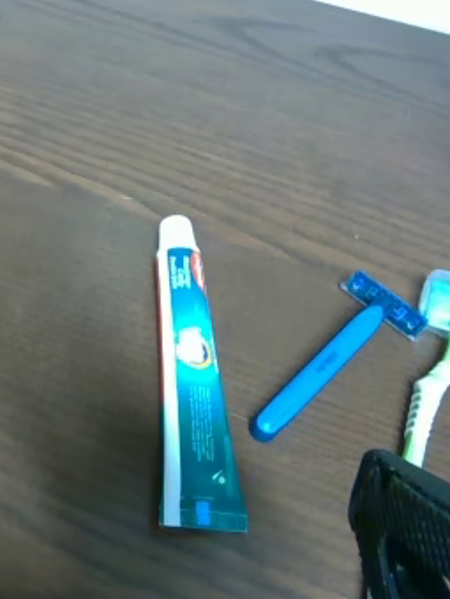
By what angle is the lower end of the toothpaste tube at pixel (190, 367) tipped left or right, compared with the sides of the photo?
6° right
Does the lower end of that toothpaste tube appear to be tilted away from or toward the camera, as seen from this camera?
toward the camera
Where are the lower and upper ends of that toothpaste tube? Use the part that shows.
(207, 532) and (174, 215)
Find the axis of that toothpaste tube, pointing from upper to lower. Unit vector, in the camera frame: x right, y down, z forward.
(0.12, 0.85, -0.51)
